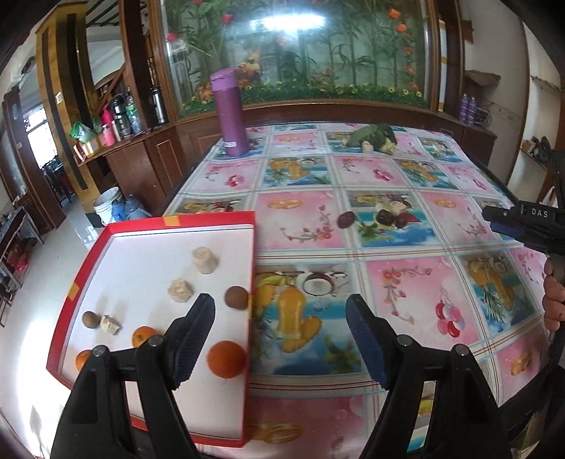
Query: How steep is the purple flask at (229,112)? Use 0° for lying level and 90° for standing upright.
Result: 90 deg
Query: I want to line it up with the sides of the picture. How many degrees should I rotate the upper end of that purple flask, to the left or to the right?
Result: Turn it 10 deg to the right
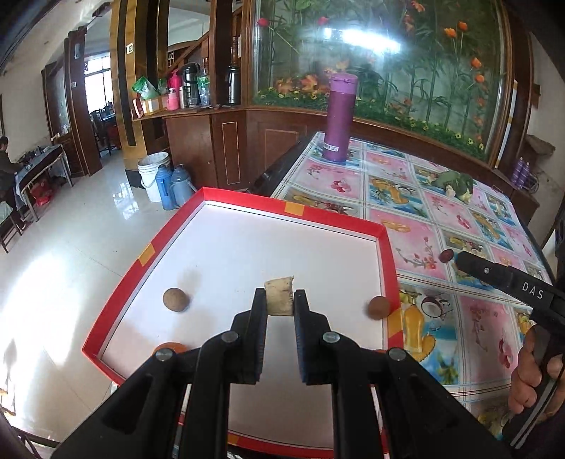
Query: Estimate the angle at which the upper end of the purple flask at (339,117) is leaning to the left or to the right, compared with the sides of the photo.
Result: 5 deg to the right
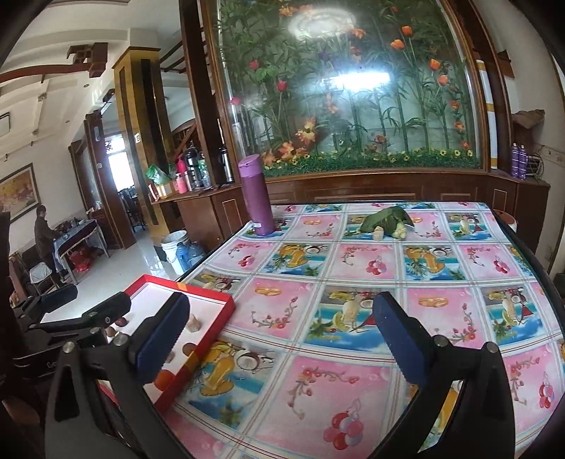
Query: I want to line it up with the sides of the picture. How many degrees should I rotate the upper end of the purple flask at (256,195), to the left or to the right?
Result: Turn it 12 deg to the right
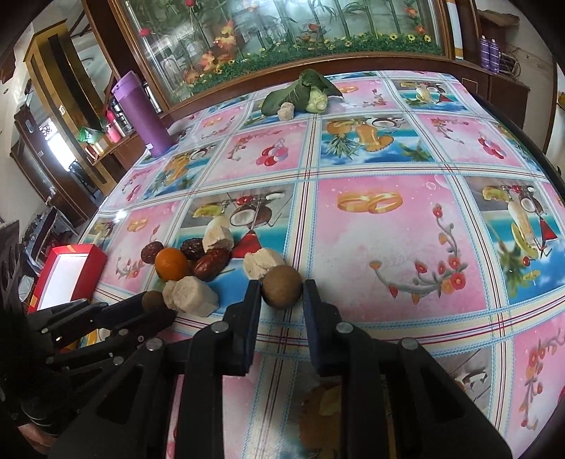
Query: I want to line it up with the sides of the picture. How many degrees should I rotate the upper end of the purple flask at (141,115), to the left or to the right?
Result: Turn it 29 deg to the right
